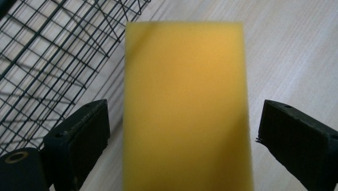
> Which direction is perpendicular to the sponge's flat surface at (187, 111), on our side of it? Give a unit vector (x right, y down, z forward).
(0.00, -0.12, -0.99)
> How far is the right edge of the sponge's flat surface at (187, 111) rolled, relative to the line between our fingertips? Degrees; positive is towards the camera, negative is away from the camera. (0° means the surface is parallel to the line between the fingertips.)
0
